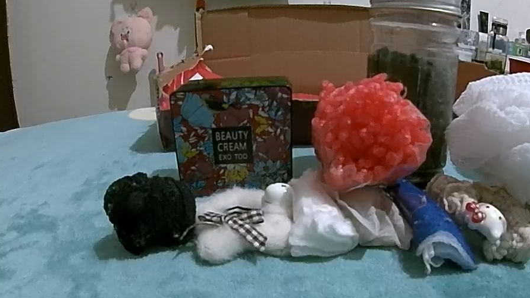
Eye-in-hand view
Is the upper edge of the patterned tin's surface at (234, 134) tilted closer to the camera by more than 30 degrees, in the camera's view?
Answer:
Nope
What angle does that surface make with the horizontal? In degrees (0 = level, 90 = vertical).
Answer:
89 degrees
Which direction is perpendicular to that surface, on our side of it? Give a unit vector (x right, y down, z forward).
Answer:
x=-0.03, y=0.32, z=-0.95
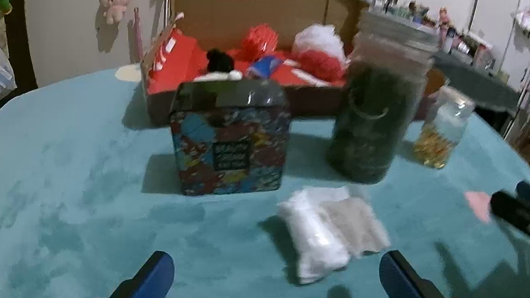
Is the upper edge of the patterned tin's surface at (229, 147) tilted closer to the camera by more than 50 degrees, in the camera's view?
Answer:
Nope
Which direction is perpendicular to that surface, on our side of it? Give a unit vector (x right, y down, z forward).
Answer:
x=0.17, y=0.61, z=-0.78
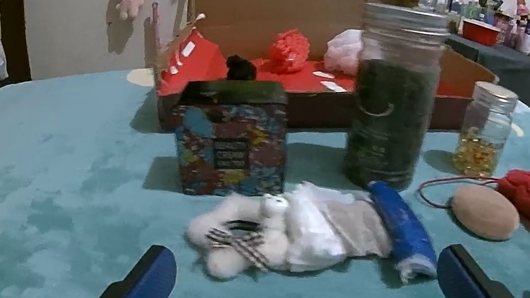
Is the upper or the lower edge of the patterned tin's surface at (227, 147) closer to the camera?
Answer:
The upper edge
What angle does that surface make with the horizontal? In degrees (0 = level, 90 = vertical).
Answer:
89 degrees
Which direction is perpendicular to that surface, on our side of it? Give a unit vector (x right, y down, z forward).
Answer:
x=0.04, y=0.51, z=-0.86
